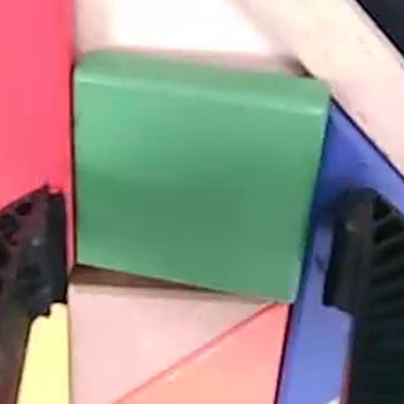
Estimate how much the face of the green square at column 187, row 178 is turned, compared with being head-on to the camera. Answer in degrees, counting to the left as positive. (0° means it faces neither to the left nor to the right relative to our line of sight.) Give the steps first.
Normal (right, down, forward): (-0.13, 0.57, -0.81)
Result: 10

